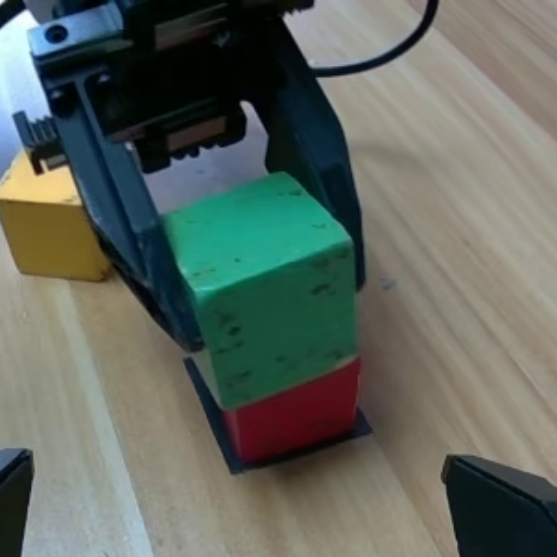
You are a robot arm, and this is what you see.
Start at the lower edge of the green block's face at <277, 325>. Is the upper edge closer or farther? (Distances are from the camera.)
Closer
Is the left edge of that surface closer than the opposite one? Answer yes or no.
Yes
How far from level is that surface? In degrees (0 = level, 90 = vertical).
83 deg
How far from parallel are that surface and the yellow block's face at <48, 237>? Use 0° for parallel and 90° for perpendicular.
35 deg
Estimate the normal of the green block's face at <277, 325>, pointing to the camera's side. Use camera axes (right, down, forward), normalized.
x=0.39, y=0.53, z=-0.75
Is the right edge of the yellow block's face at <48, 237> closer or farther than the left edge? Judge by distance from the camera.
Closer
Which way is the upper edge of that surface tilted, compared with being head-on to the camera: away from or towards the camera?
Towards
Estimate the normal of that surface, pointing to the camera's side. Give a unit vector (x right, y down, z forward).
x=-0.21, y=0.67, z=-0.71
